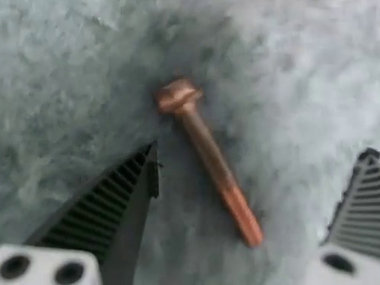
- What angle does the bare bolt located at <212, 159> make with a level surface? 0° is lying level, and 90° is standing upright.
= 4 degrees.
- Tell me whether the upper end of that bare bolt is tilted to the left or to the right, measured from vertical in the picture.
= To the left.
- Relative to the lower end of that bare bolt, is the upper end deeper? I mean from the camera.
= No.
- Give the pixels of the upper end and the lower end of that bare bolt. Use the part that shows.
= <170, 83> and <259, 244>
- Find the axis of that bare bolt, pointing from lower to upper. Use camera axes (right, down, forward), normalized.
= (-0.48, -0.86, -0.20)
